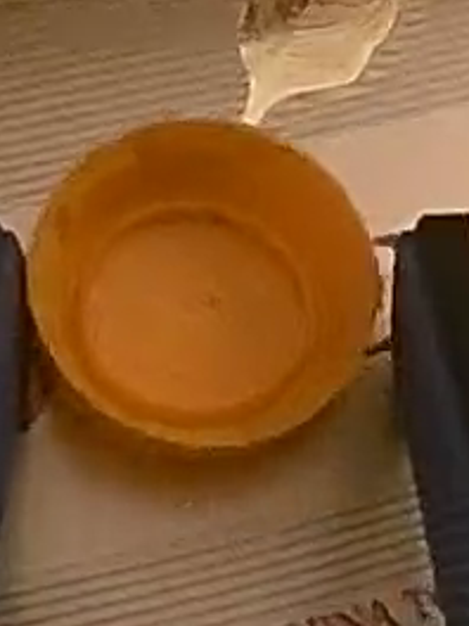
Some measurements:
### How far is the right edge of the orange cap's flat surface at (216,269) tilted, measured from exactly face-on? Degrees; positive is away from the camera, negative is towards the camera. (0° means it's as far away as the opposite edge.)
-1

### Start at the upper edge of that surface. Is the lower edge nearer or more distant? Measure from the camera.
More distant

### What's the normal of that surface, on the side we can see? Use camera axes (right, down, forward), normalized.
x=0.00, y=0.22, z=-0.98

